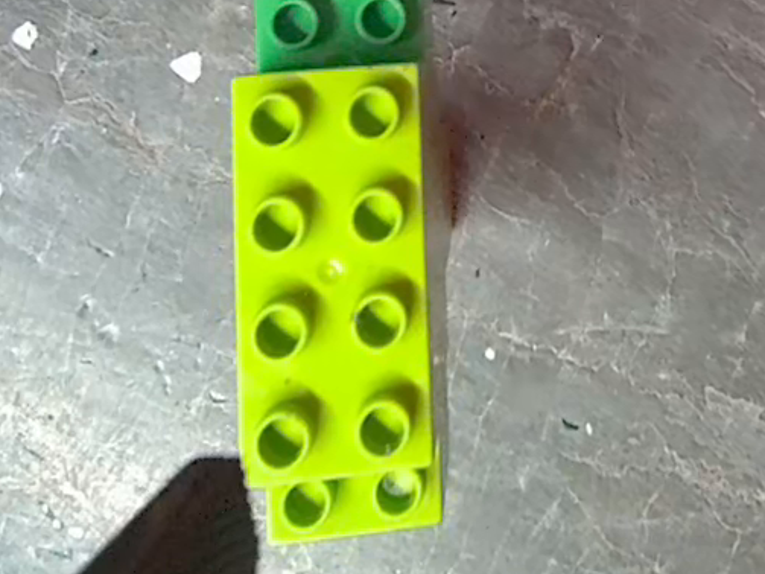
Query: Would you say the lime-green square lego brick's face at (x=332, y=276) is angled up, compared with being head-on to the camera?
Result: no
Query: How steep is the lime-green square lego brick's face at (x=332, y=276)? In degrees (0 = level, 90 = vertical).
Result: 2°
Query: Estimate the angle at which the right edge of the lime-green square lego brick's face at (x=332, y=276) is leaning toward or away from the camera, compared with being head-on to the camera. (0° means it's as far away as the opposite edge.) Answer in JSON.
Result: {"direction": "toward", "degrees": 6}
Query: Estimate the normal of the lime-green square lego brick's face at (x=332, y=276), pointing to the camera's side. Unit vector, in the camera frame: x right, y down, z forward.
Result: [-0.06, 0.20, -0.98]
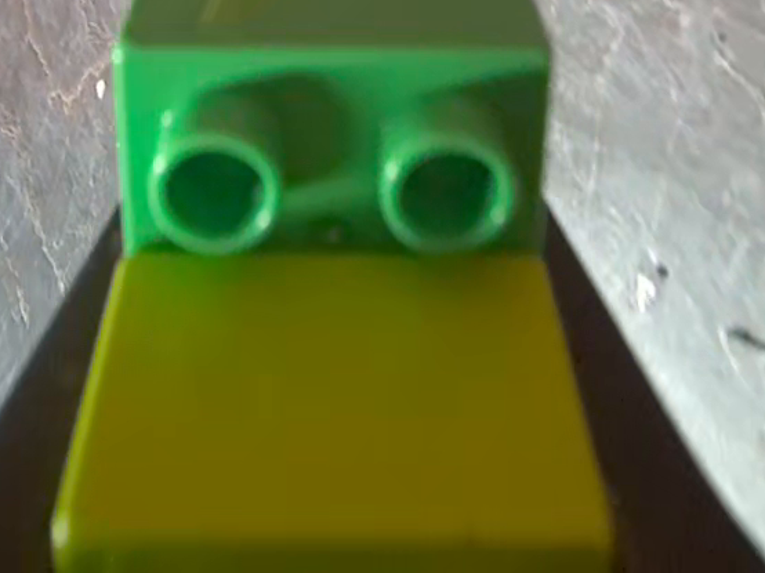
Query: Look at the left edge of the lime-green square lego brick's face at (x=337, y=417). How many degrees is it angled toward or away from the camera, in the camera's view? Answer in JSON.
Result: {"direction": "toward", "degrees": 2}
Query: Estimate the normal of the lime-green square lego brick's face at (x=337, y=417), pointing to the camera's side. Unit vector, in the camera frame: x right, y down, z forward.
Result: [0.05, -0.68, -0.73]
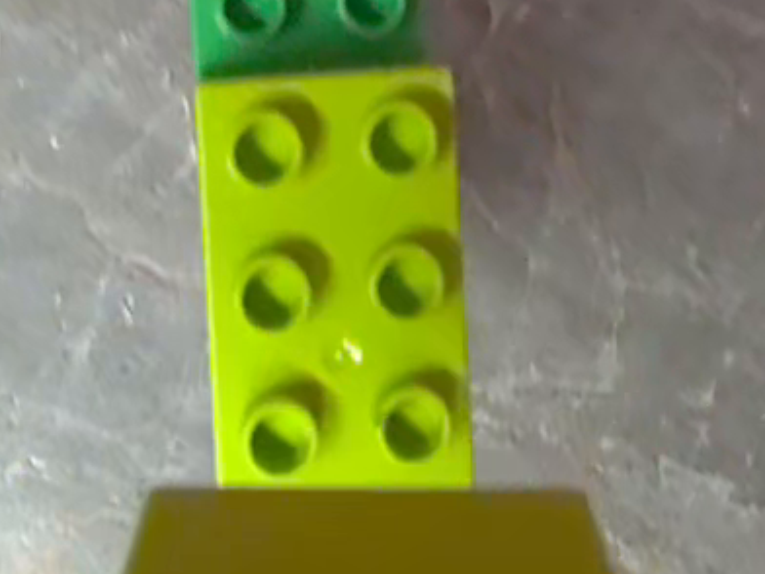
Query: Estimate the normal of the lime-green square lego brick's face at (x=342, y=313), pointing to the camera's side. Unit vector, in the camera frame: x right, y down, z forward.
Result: [0.12, 0.19, -0.97]
